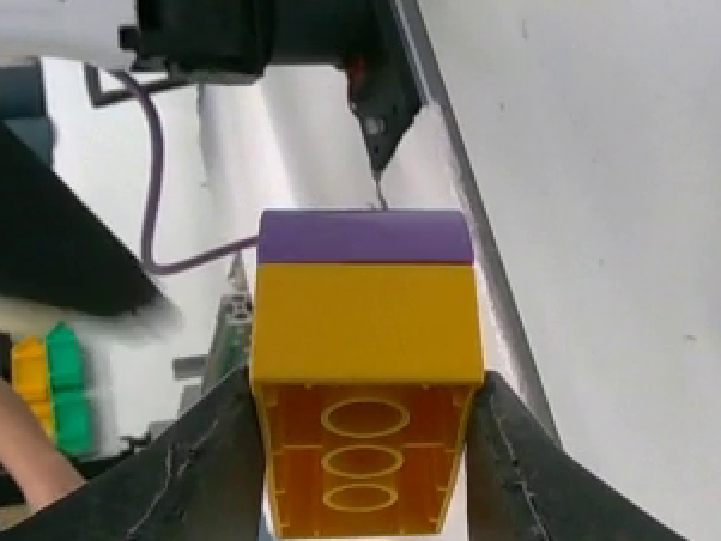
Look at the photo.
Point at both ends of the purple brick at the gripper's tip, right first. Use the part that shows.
(473, 237) and (259, 237)
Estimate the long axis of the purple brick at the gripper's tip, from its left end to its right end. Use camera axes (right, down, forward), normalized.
(1.00, -0.01, 0.03)
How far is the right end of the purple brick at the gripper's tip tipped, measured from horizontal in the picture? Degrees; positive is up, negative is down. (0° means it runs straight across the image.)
0
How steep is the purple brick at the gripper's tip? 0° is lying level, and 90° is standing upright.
72°
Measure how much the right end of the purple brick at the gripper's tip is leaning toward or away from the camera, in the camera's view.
away by 2°
